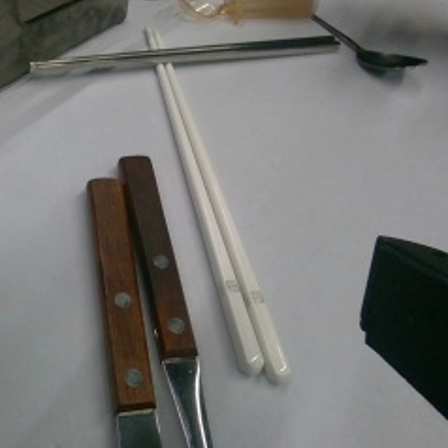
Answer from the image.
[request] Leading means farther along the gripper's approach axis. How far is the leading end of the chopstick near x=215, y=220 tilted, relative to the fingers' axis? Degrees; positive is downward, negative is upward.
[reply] -32
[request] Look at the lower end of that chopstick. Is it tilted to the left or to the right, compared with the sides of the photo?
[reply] Right
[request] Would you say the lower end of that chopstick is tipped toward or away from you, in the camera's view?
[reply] Toward
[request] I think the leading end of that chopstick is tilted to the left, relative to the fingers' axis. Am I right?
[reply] Yes
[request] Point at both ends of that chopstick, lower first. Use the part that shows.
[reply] x=269, y=384 and x=163, y=63
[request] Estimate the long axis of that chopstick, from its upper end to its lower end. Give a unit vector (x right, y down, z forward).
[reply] (0.26, 0.77, -0.58)
